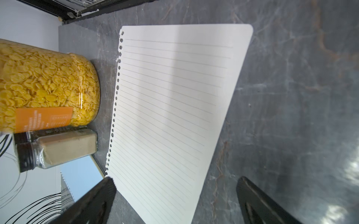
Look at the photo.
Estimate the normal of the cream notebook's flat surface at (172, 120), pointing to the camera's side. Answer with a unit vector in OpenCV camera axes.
x=-0.55, y=0.08, z=-0.83

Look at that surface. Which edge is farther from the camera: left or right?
the left edge

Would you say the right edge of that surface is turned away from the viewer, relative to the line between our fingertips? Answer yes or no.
no

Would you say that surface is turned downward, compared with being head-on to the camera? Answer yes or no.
yes

